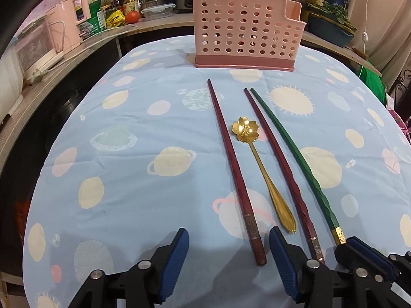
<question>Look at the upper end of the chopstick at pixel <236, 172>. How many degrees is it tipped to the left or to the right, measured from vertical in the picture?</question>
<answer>16 degrees to the left</answer>
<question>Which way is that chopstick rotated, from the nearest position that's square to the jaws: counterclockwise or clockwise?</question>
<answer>Counterclockwise</answer>
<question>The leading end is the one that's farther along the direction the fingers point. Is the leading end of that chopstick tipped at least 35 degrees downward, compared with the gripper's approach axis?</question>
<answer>No</answer>
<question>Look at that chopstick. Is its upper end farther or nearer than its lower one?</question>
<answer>Farther</answer>
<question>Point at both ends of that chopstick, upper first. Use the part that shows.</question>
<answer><208, 79> and <262, 265></answer>
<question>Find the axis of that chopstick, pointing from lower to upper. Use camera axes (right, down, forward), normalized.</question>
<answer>x=-0.15, y=-0.78, z=0.61</answer>
